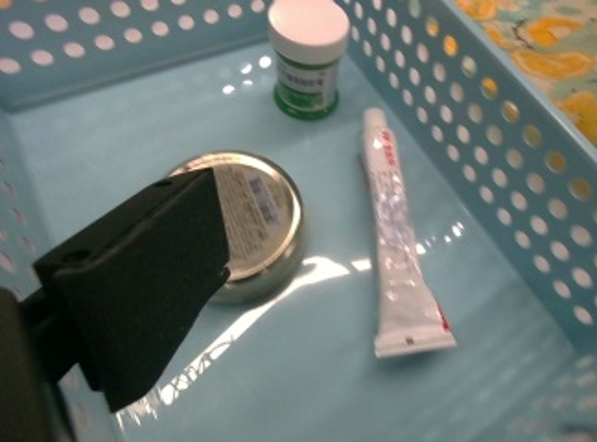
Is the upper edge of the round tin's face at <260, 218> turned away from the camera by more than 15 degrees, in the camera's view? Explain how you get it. Normal (right, down, forward): [-0.06, -0.42, -0.91]
Result: yep
